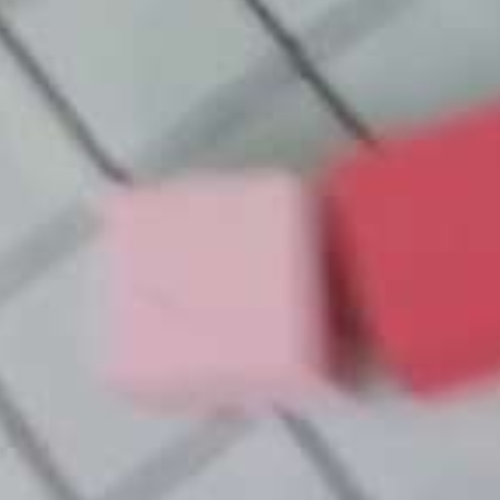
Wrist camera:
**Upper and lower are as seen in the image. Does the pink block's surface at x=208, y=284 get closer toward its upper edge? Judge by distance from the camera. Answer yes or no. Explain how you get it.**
Normal (right, down, forward): (-0.30, -0.20, -0.93)
Result: No

